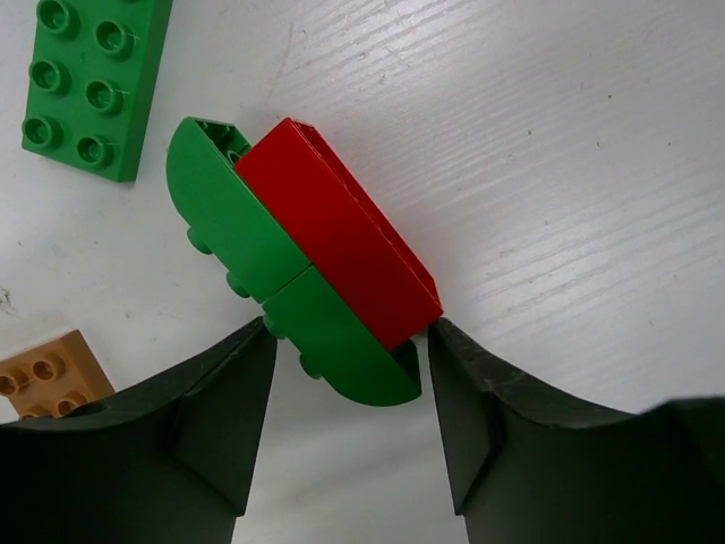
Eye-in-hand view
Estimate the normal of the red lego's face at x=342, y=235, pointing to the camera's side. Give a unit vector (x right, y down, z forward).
[-0.05, 0.20, -0.98]
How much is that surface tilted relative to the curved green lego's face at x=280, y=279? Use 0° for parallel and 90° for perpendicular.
5 degrees.
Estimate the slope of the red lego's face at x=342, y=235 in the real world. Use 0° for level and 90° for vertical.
3 degrees.
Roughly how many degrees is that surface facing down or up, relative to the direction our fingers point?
Up by 39 degrees.
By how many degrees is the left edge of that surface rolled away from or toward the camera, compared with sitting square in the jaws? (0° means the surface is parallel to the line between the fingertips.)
Away by 3 degrees.
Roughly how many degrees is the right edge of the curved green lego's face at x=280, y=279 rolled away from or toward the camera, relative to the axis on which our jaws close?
Toward by 6 degrees.
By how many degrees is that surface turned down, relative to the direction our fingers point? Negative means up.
-35
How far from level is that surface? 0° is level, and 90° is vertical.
3 degrees.
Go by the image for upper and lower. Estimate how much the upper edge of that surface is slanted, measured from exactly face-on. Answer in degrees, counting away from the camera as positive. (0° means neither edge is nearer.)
-17
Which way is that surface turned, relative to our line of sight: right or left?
Left.
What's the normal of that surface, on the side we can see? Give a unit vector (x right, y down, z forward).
[-0.11, 0.26, -0.96]
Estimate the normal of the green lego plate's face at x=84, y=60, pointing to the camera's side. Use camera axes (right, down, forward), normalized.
[-0.03, 0.24, -0.97]
